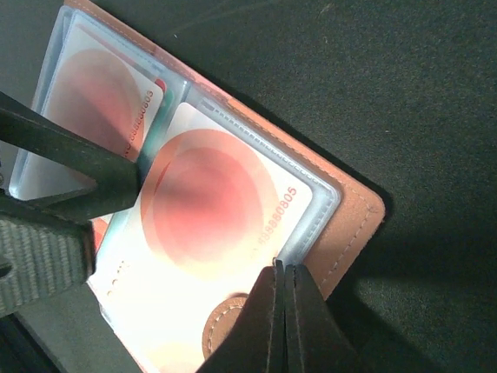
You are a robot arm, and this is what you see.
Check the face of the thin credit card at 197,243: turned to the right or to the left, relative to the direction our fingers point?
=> left
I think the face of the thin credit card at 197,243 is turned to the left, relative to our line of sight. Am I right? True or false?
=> true
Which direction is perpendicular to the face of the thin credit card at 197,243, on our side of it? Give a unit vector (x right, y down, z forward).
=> x=-0.51, y=0.04, z=-0.86
